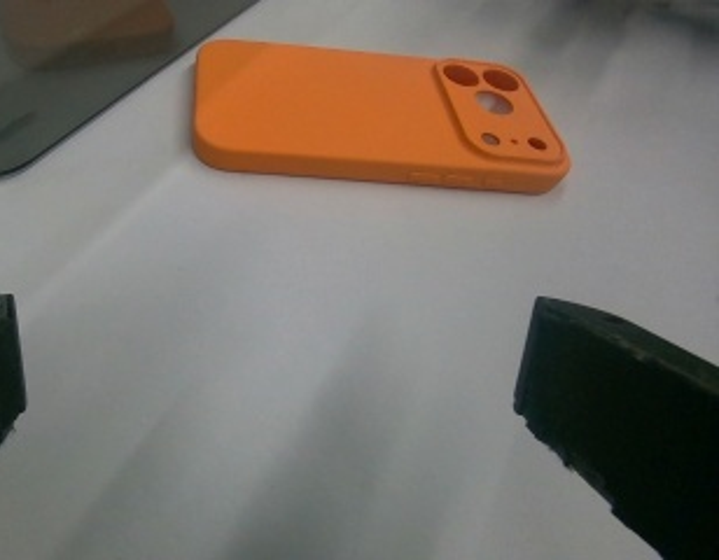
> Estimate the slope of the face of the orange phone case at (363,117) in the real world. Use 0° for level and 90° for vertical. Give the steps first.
Normal (right, down, forward): [0.28, -0.57, -0.77]
Up: [0.31, -0.56, -0.77]
Result: 2 deg.
